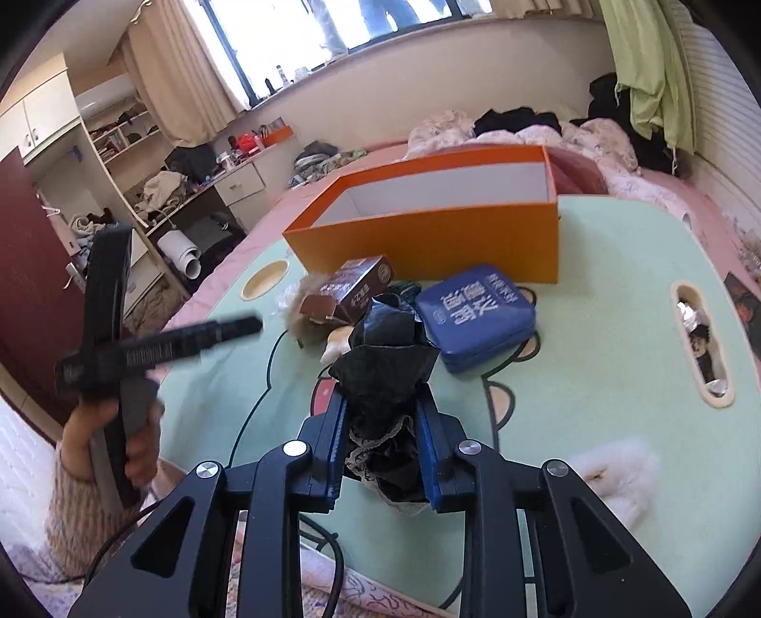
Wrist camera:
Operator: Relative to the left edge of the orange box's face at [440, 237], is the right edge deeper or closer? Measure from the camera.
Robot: closer
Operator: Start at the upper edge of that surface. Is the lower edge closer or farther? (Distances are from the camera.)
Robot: farther
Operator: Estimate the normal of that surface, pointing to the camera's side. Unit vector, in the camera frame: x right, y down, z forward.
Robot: [-0.36, 0.76, -0.54]
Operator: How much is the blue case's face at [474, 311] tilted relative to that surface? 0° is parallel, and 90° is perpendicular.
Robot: 88 degrees
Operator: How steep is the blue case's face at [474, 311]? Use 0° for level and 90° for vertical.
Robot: 2 degrees
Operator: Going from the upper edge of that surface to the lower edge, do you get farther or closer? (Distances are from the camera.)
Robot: closer
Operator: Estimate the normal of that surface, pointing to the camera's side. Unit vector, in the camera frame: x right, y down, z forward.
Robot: [-0.36, -0.67, -0.65]
